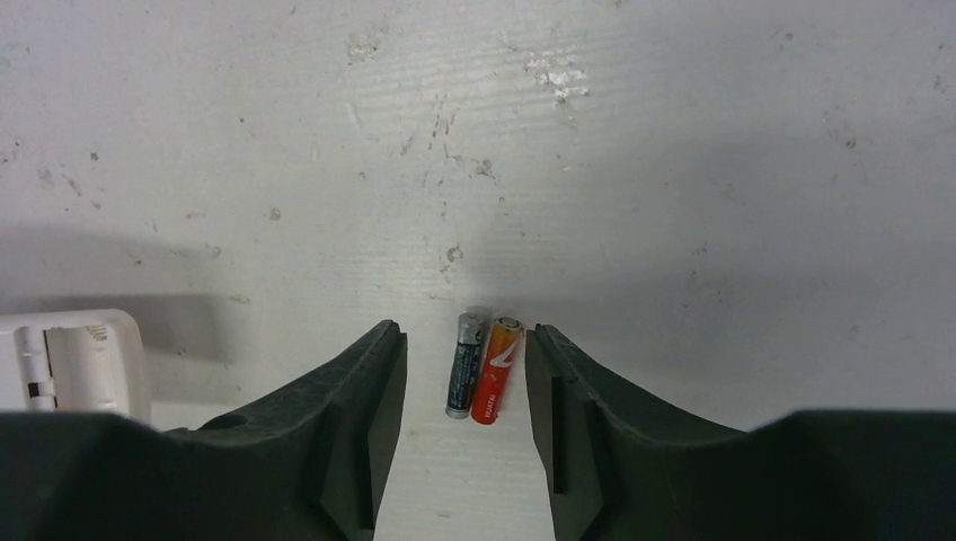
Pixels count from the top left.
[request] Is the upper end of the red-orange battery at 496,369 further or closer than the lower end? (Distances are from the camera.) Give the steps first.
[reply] Ends: upper 511,318; lower 480,423
Axis, lower to upper (right, down, forward): (0.25, -0.94, -0.24)
Result: Closer.
